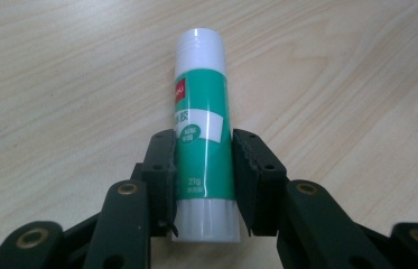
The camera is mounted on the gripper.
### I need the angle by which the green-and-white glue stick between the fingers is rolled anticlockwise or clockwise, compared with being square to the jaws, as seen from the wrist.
1° anticlockwise.

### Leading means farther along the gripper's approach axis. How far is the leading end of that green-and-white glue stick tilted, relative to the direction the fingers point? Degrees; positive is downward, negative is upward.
-49

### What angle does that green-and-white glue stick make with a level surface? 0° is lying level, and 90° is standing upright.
1°.

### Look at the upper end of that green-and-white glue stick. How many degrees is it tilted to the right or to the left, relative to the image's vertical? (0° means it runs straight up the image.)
3° left.

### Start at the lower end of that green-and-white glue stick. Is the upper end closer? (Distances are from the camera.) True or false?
False.

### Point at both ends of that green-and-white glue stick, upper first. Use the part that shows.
column 199, row 28 and column 209, row 241

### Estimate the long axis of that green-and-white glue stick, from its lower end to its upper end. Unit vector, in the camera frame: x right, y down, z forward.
x=-0.05, y=-0.92, z=0.38

